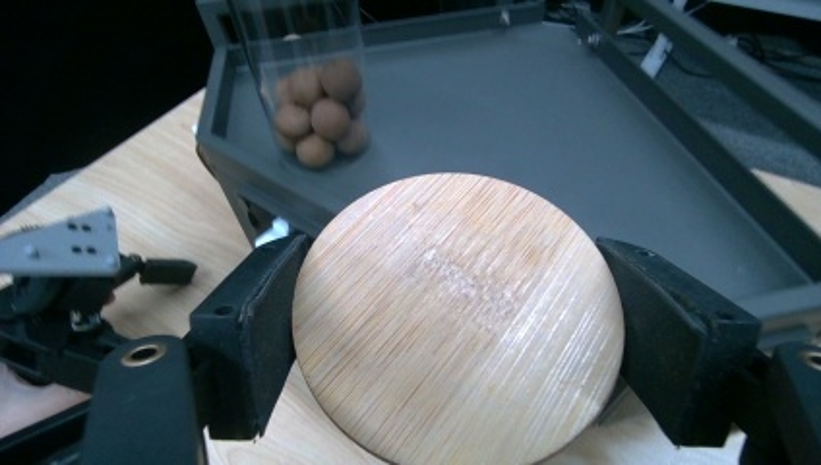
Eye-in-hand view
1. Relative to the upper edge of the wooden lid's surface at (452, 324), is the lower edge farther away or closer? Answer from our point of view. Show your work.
Normal (right, down, forward): [-0.02, -0.46, -0.89]
Result: closer
